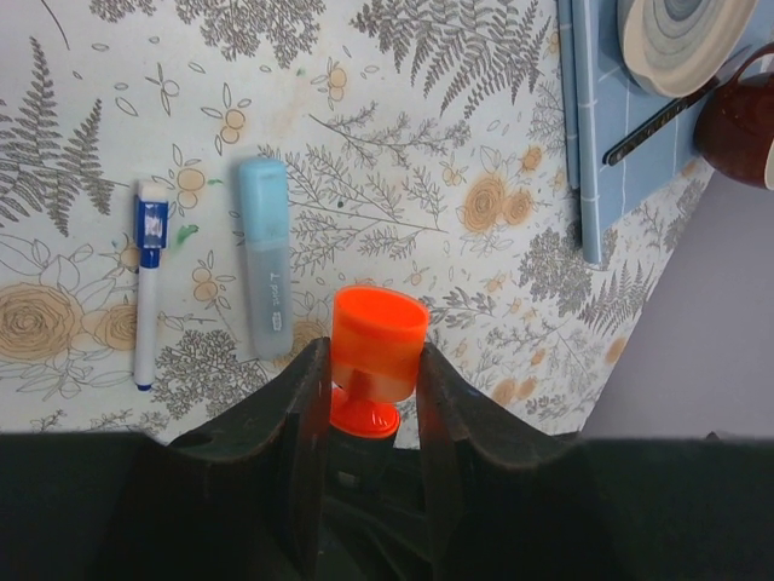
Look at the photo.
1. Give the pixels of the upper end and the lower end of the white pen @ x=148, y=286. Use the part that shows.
x=154, y=182 and x=143, y=390
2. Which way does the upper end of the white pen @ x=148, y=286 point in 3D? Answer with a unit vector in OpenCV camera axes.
(0.24, -0.89, -0.37)
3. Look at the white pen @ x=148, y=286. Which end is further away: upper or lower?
lower
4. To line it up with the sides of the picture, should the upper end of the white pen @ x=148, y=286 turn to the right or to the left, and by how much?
turn it left by 3°
